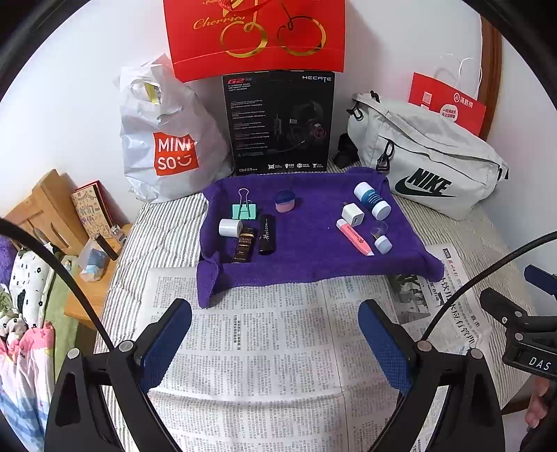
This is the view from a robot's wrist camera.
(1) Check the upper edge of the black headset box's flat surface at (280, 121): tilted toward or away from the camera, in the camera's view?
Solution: Toward.
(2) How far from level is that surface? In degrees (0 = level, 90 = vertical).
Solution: 89°.
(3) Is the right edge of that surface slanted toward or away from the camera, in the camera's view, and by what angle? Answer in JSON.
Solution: {"direction": "away", "degrees": 5}
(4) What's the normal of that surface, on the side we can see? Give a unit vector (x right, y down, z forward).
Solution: (0.07, 0.72, -0.69)
